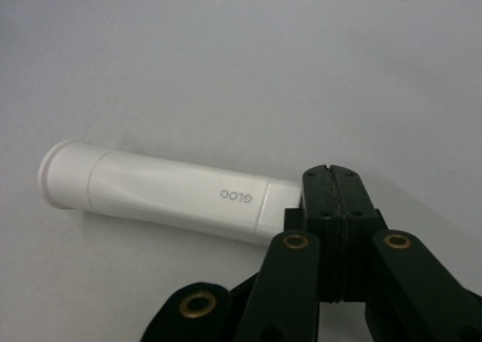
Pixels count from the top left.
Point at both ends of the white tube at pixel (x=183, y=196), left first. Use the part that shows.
(x=40, y=168) and (x=295, y=218)
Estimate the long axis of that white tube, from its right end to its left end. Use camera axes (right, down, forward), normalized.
(-0.95, -0.18, 0.25)
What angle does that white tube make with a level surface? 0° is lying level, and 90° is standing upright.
6°
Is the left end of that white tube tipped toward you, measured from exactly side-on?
no
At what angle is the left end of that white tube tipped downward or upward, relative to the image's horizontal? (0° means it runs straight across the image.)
up by 11°
